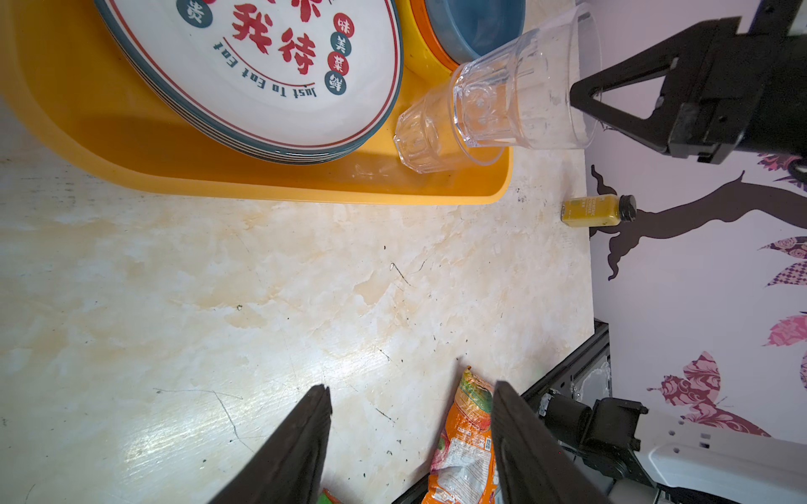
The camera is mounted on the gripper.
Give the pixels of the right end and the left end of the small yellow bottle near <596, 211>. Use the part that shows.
<636, 206> and <561, 216>
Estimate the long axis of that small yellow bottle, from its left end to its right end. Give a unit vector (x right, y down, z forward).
[0.58, -0.04, -0.81]
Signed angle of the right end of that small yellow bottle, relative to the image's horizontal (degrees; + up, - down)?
8
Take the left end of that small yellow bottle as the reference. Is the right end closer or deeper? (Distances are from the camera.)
closer
